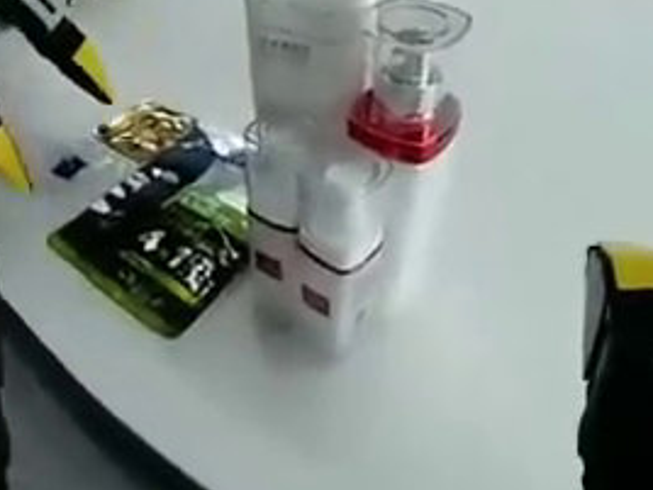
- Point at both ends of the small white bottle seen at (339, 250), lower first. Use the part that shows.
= (327, 354) and (348, 146)
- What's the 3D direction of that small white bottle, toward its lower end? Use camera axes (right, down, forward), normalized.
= [-0.05, 0.73, 0.68]
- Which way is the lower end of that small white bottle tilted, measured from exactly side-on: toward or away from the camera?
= Away.
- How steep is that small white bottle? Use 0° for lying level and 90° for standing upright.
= 82°.
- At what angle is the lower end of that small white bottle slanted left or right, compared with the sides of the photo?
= 6° left.
